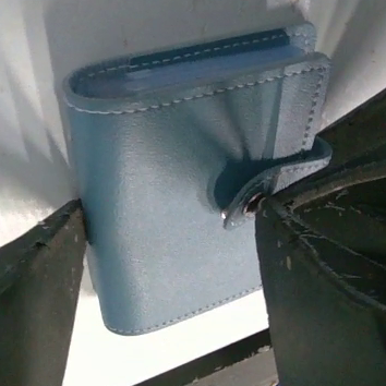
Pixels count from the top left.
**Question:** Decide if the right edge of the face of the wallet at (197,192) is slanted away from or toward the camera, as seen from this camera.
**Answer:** away from the camera

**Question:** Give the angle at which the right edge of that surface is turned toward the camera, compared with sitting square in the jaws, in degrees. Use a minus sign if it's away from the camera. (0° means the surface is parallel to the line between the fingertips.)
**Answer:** -19

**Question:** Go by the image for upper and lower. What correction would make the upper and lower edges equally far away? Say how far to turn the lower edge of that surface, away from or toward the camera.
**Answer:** turn it toward the camera by 43°

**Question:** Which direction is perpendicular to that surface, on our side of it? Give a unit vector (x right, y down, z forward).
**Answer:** (0.35, 0.64, -0.69)

